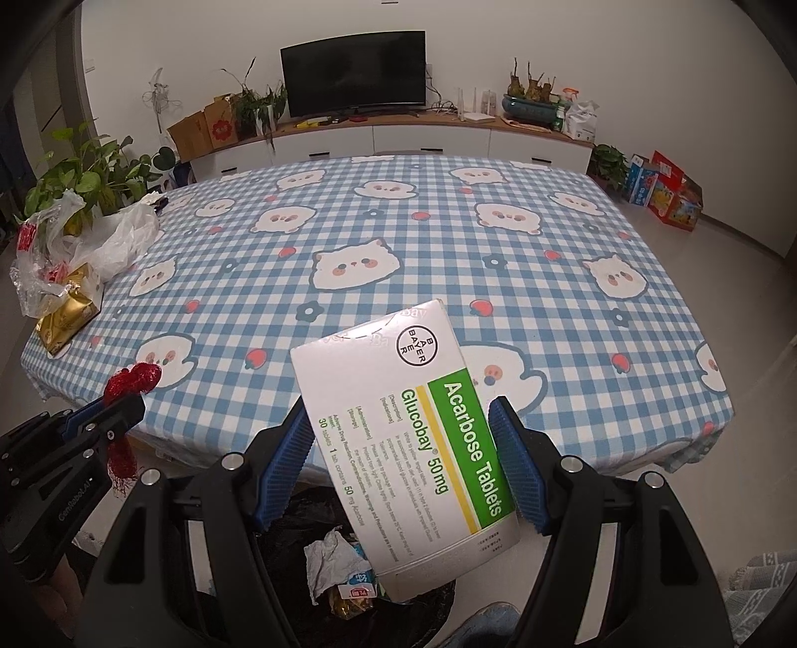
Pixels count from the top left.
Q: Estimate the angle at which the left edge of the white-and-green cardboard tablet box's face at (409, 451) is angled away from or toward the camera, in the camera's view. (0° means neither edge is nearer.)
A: toward the camera by 9 deg
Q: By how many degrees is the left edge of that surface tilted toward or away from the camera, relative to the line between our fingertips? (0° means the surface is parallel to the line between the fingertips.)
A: toward the camera by 8 deg
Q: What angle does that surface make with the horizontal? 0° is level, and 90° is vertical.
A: 26 deg
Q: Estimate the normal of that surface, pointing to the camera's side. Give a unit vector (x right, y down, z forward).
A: (0.11, -0.26, -0.96)
